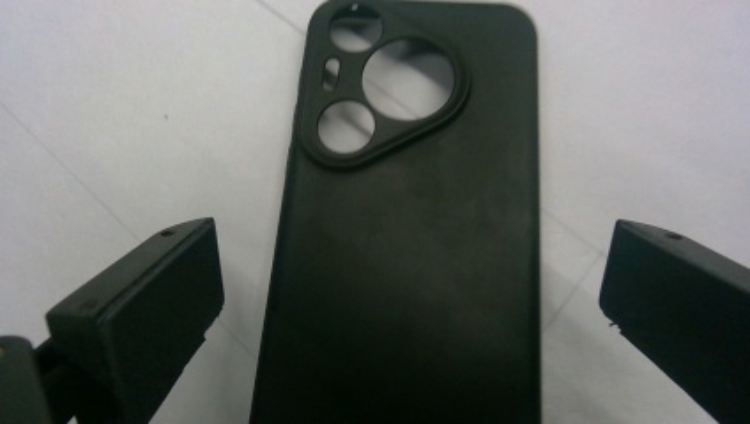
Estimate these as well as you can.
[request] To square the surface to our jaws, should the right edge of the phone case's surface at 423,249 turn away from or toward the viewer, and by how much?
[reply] turn it away from the viewer by 3°
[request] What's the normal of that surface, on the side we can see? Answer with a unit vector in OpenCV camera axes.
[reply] (-0.04, -0.20, -0.98)
